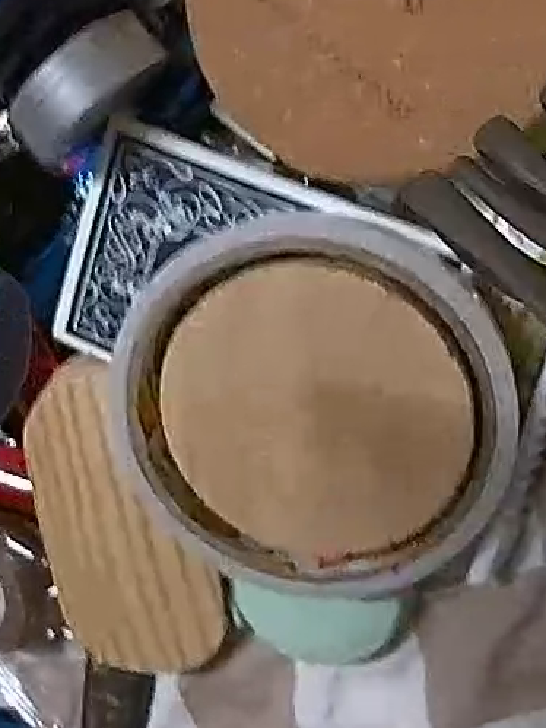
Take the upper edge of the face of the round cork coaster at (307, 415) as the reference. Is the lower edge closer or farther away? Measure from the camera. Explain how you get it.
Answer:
Normal (right, down, forward): (-0.26, 0.31, -0.91)
Result: farther away
